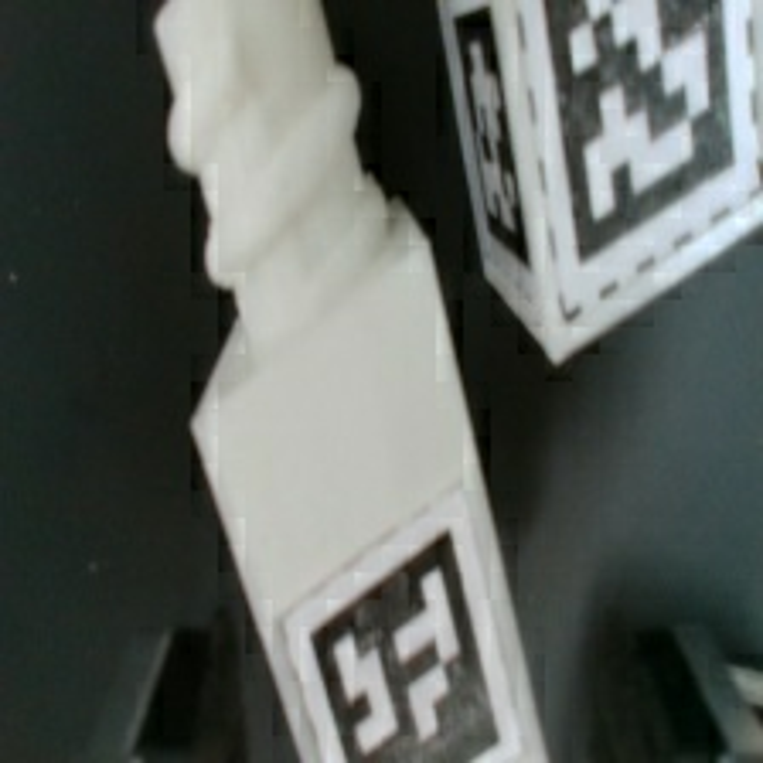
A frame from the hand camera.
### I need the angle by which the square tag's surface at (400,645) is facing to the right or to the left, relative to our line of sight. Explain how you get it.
Normal (right, down, forward): (0.08, 0.27, -0.96)
Result: 7 degrees right

